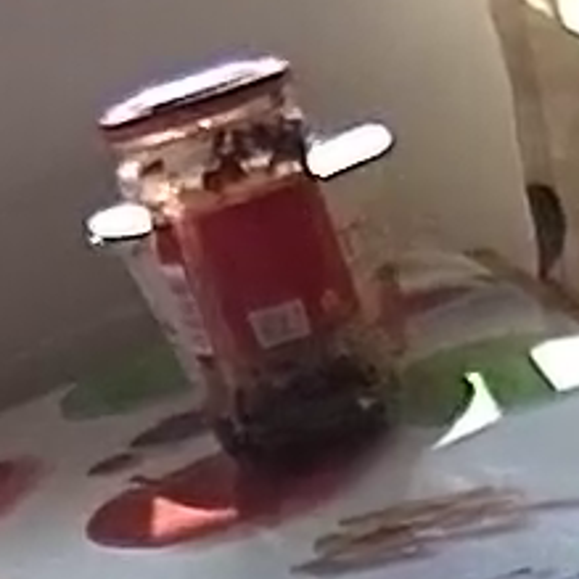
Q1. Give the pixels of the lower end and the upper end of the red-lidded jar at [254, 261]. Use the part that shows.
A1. [327, 447] and [178, 78]

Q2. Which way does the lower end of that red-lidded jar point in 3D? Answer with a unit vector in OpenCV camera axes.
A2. (0.34, 0.91, 0.23)

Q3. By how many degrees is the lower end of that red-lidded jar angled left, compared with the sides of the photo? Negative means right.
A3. -22

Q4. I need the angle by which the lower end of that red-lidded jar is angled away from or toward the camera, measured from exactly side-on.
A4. 12 degrees away

